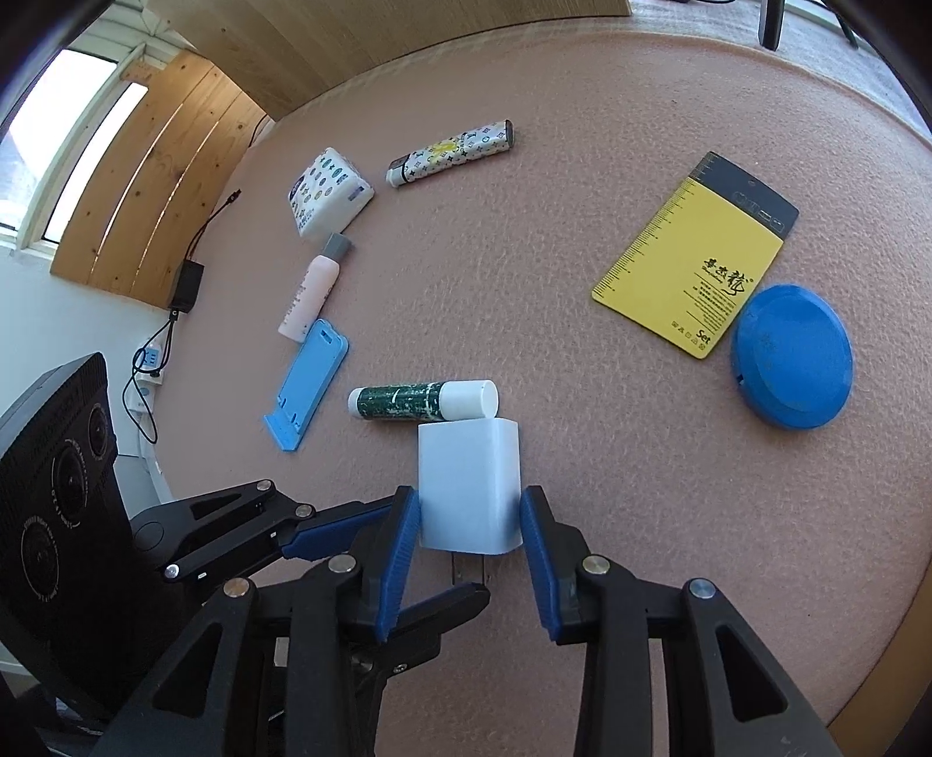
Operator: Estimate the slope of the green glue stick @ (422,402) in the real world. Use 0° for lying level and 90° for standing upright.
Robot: 0 degrees.
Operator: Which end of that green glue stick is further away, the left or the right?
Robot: Left.
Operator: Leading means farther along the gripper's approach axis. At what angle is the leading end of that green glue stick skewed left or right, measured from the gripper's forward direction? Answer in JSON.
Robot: {"direction": "left", "degrees": 63}
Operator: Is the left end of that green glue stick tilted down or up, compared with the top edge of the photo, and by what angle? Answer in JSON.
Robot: {"direction": "down", "degrees": 3}
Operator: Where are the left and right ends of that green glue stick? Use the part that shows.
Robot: (348,406) and (498,398)
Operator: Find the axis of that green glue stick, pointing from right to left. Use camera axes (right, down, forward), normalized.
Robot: (-0.88, 0.08, 0.48)
